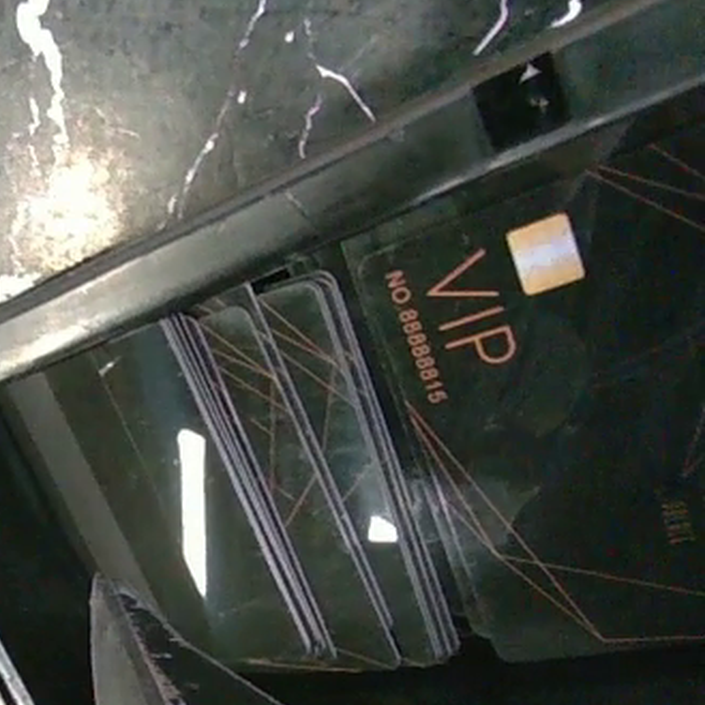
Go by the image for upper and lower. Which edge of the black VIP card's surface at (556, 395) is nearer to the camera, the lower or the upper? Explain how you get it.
Normal (right, down, forward): x=-0.05, y=0.23, z=-0.97
Result: The upper edge.

